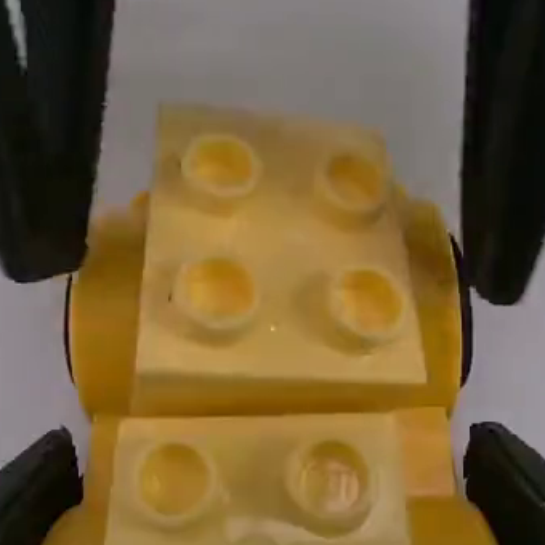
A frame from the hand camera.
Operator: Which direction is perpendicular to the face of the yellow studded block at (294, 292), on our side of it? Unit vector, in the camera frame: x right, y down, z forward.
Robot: (0.10, -0.42, -0.90)
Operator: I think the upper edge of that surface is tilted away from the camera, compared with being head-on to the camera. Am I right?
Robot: Yes.
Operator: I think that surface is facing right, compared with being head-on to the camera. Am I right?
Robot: Yes.
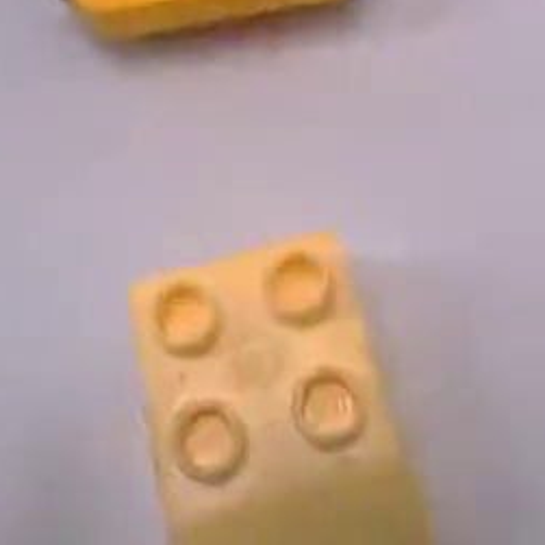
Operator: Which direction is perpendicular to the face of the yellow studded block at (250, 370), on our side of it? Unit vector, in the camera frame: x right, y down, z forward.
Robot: (-0.01, -0.31, -0.95)
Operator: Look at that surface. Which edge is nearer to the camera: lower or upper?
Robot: Lower.
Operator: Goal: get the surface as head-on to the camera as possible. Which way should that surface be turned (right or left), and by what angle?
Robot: Turn it right by 2°.
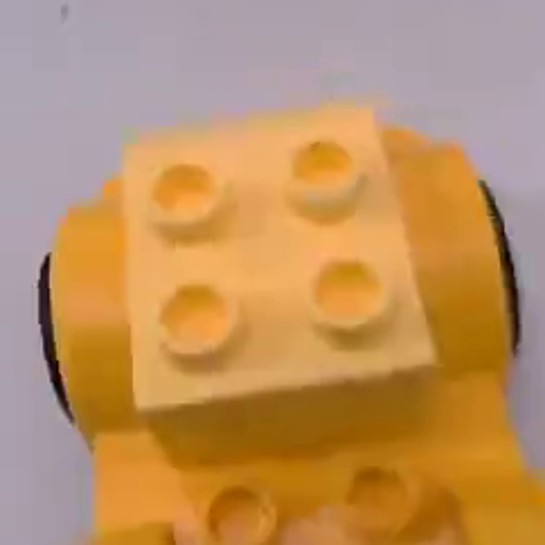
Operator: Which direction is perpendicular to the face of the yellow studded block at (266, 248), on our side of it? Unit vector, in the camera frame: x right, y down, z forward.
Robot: (-0.10, -0.47, -0.88)
